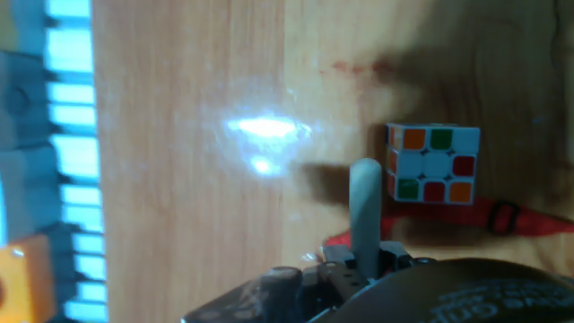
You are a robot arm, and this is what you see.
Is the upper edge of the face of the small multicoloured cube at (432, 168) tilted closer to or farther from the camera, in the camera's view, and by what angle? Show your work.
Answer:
Normal (right, down, forward): (-0.08, 0.15, -0.99)
Result: 10 degrees closer.
